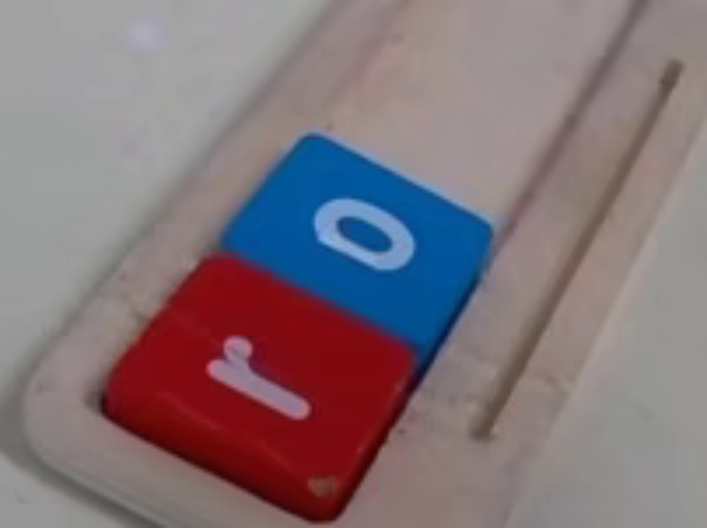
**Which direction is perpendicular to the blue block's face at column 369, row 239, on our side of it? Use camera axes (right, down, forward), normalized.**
[0.26, -0.74, -0.62]

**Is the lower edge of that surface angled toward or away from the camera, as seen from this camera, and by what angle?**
51 deg toward.

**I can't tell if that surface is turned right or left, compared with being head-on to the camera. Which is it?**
Right.

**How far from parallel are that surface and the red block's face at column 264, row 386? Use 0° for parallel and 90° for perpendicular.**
1 deg.

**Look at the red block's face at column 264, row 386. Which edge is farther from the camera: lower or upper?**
Upper.

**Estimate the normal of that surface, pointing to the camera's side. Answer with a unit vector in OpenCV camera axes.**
[0.24, -0.74, -0.63]

